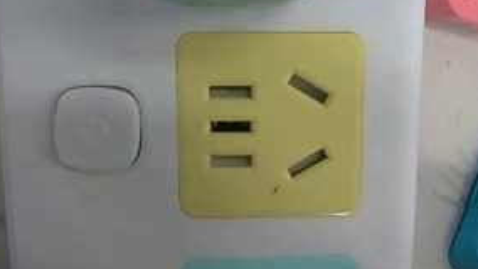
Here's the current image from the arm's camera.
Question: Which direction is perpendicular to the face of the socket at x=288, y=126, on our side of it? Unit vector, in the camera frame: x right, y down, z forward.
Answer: x=0.02, y=0.05, z=-1.00

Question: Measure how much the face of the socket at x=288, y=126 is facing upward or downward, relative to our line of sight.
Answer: Down by 2 degrees

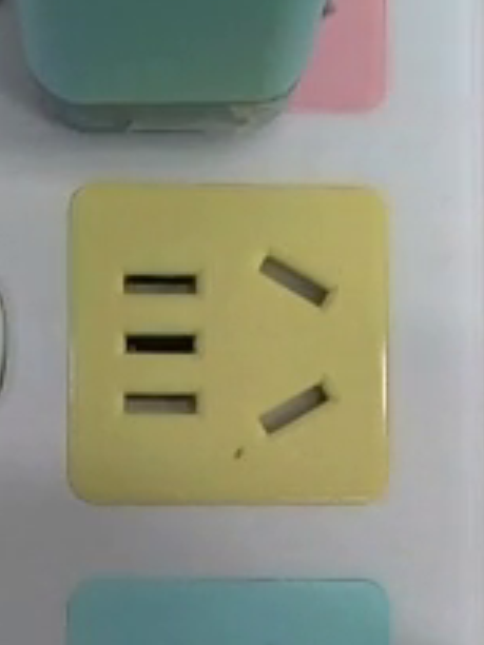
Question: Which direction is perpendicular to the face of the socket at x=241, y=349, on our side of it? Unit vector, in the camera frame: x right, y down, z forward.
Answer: x=0.06, y=-0.16, z=-0.99

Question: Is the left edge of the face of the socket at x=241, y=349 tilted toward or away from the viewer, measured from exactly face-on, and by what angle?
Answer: Toward by 4 degrees

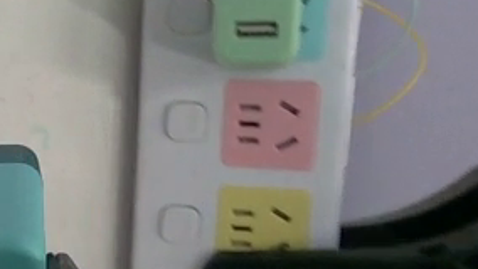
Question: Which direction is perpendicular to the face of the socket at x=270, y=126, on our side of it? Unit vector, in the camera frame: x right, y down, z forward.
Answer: x=-0.07, y=0.13, z=-0.99

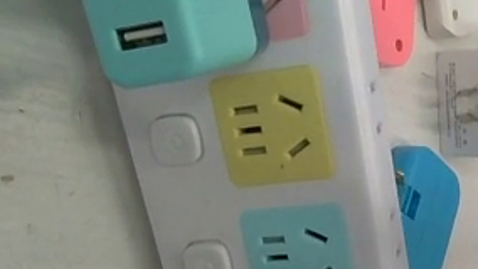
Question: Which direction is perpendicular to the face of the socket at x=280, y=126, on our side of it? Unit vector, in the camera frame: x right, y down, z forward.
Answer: x=-0.32, y=0.29, z=-0.90

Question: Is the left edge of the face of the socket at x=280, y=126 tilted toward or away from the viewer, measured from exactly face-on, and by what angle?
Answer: Away by 16 degrees

